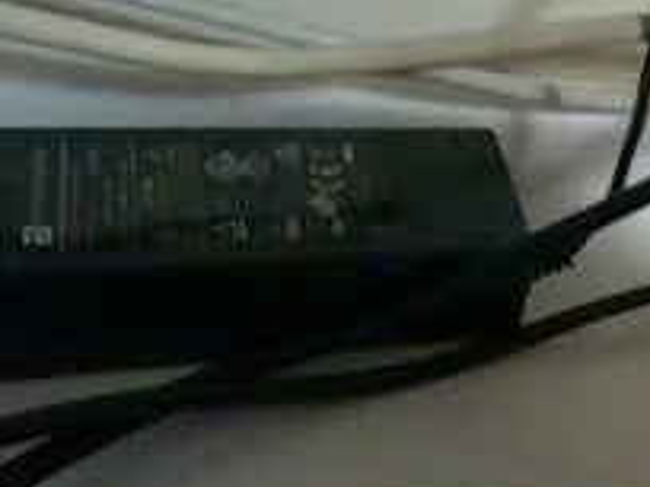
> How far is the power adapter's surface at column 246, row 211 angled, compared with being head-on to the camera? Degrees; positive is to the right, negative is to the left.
2
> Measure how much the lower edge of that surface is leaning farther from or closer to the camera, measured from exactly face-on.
47 deg closer.
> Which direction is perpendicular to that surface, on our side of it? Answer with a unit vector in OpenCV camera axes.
[0.05, -0.71, -0.70]
